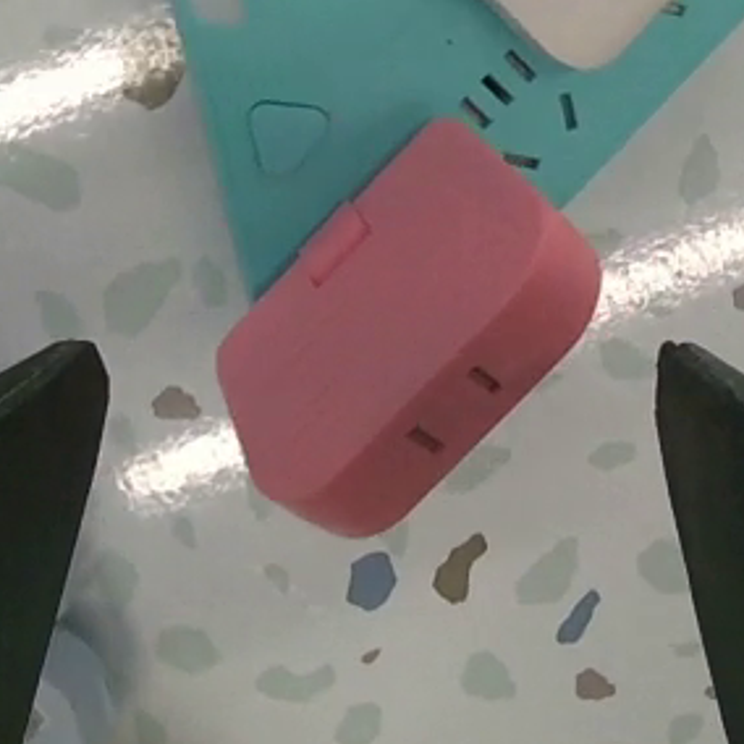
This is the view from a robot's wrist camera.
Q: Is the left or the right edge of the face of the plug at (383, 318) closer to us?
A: The right edge.
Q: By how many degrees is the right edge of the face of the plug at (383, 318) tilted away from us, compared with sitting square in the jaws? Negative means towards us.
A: -40
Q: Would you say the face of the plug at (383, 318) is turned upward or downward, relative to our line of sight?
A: Upward.
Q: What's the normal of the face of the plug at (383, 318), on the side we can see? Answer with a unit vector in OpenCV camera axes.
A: x=-0.66, y=-0.46, z=-0.59
